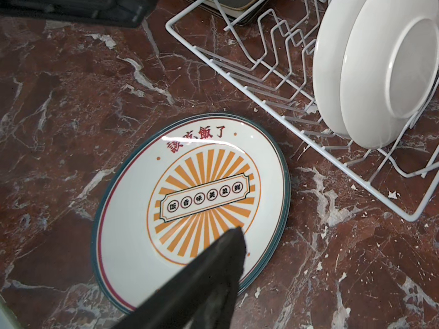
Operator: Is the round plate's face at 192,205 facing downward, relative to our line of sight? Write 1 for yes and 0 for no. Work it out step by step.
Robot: Normal (right, down, forward): (-0.38, -0.24, -0.89)
Result: 0
